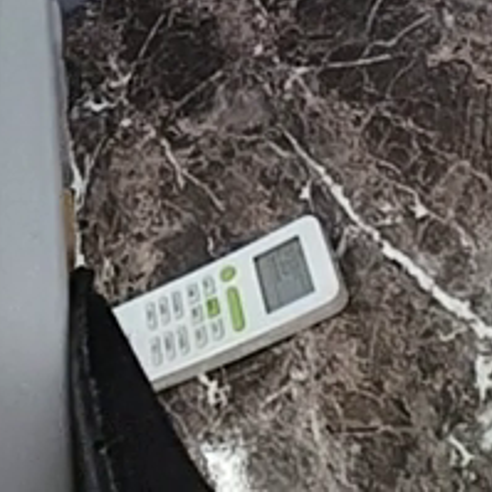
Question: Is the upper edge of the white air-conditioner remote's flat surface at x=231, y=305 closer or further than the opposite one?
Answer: Further.

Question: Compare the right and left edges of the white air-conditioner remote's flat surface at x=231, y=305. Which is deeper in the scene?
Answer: The left edge.

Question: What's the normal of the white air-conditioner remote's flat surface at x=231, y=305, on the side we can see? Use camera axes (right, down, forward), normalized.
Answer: x=-0.44, y=-0.44, z=-0.78

